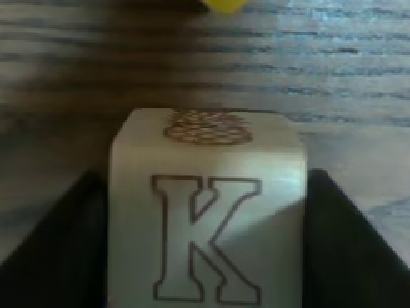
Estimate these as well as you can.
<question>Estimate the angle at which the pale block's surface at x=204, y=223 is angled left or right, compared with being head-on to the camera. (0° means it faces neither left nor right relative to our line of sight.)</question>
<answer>2 deg left</answer>
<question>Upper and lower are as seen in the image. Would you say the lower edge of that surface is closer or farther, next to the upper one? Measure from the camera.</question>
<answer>Farther</answer>
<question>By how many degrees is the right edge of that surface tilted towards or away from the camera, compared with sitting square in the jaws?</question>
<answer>3 deg towards</answer>
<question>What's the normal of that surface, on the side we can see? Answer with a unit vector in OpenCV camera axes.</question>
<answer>[-0.03, 0.17, -0.98]</answer>
